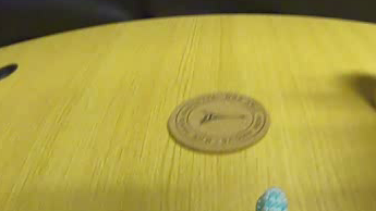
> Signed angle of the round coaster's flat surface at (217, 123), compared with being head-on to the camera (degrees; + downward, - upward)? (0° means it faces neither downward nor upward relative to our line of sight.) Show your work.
Normal (right, down, forward): x=-0.09, y=-0.81, z=-0.57
Result: -51
